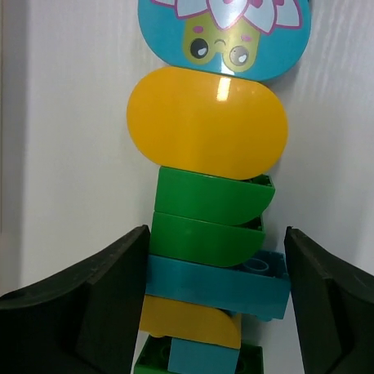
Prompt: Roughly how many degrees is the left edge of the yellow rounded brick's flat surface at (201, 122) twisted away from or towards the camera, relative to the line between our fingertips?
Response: 4 degrees away from the camera

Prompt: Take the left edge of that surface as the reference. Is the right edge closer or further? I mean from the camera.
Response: Closer

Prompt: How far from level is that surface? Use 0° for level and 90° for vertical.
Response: 0 degrees

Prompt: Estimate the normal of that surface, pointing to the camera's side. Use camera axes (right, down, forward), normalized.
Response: (-0.20, 0.22, -0.96)

